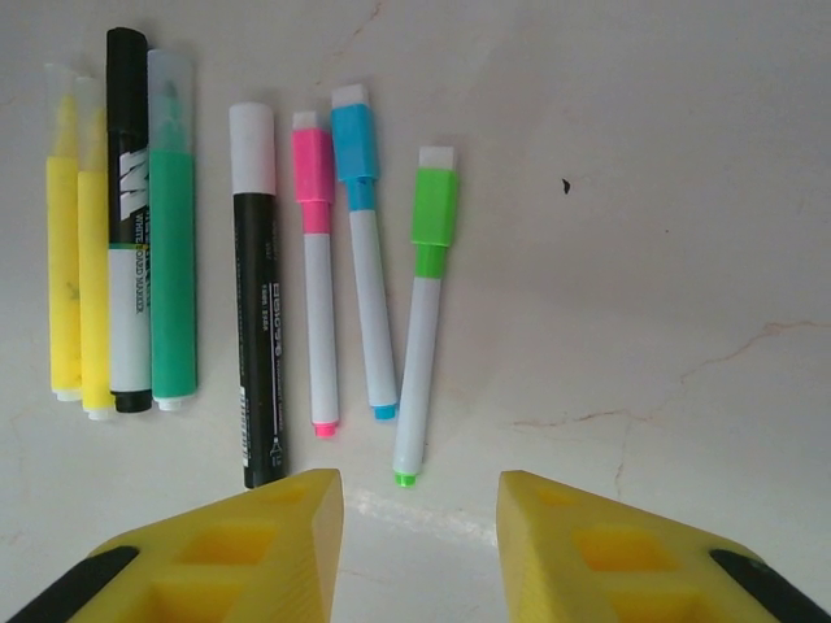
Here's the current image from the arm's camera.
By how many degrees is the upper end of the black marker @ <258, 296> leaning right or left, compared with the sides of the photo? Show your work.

Ends: upper <252, 102>; lower <265, 485>
Result: left by 2°

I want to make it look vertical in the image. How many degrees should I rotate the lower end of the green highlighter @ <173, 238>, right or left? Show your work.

Ends: lower <178, 410>; upper <170, 51>
Result: turn it left by 1°

